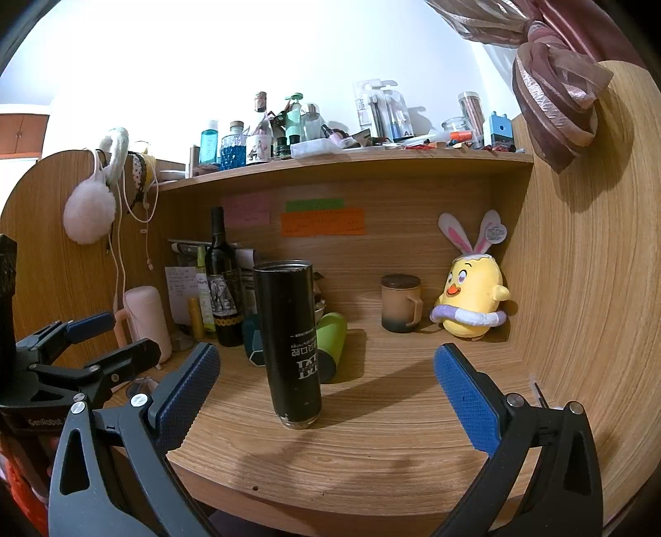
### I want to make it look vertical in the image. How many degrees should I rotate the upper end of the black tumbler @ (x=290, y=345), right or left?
Turn it right by 6 degrees.

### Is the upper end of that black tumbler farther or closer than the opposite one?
Closer.

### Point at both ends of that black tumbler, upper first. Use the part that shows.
(x=282, y=261) and (x=300, y=428)

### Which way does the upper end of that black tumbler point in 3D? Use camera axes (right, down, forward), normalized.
[-0.04, -0.98, -0.18]

